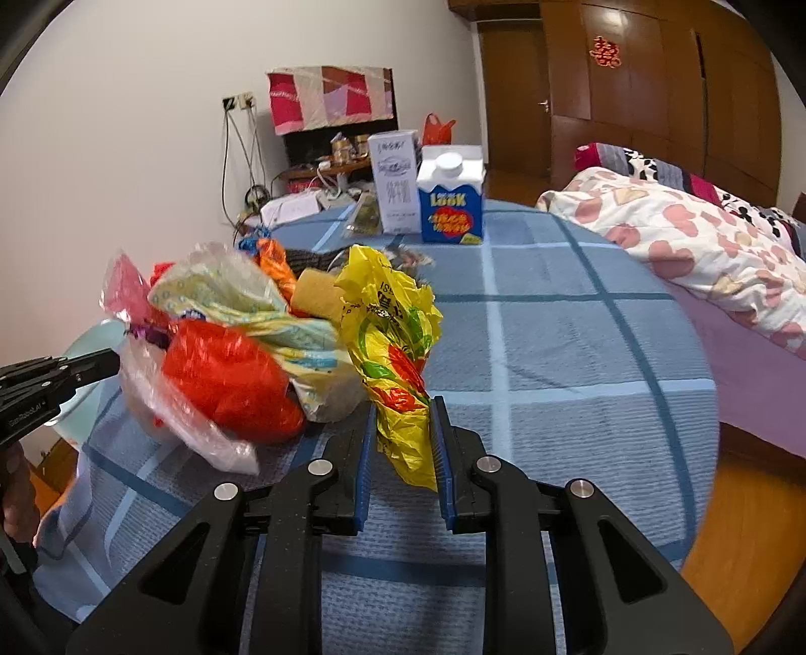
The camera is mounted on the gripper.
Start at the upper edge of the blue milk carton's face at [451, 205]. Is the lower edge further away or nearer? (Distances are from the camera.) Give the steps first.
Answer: Normal (right, down, forward): x=-0.27, y=0.60, z=-0.75
Result: Further away.
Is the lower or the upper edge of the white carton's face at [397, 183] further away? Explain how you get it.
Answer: Normal (right, down, forward): x=-0.22, y=0.64, z=-0.74
Result: The lower edge.
